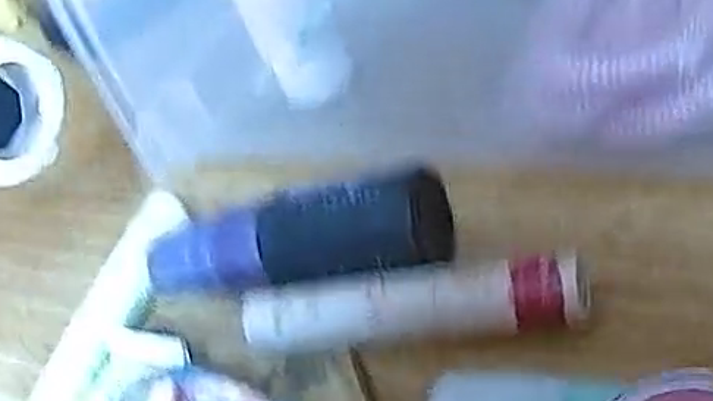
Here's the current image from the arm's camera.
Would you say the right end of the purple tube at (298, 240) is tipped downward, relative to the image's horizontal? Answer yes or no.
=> No.
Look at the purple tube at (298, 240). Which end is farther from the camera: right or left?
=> Left.
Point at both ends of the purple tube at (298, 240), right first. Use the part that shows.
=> (452, 211) and (146, 270)
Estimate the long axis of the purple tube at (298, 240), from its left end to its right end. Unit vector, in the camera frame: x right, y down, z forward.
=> [0.85, -0.17, -0.50]
